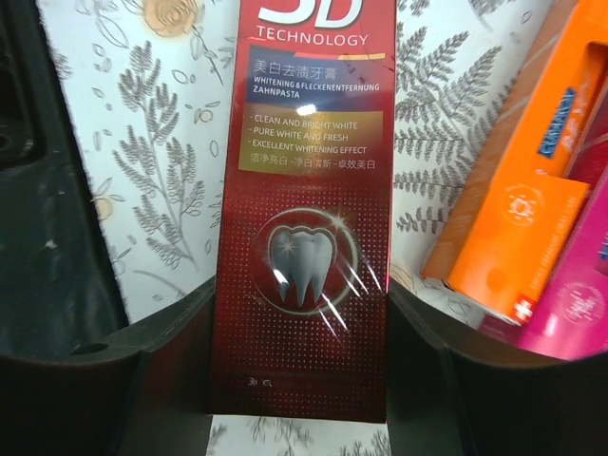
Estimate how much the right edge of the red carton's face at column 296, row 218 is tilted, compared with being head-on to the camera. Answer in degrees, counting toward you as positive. 1
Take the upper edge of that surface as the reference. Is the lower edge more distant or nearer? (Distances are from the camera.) Nearer.
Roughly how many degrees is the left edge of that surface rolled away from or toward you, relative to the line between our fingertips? Toward by 1°.
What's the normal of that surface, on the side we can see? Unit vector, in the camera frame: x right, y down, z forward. (0.00, -0.14, -0.99)
